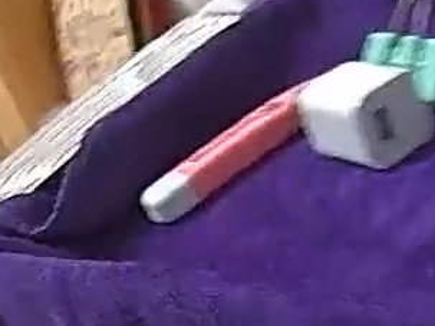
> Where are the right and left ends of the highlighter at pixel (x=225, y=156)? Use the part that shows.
(x=306, y=100) and (x=147, y=217)
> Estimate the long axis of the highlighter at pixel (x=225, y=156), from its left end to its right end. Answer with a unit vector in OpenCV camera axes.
(0.76, -0.55, 0.33)
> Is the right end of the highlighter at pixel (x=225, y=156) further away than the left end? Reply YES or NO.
YES
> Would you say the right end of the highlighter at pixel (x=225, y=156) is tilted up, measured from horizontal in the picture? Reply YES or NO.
YES
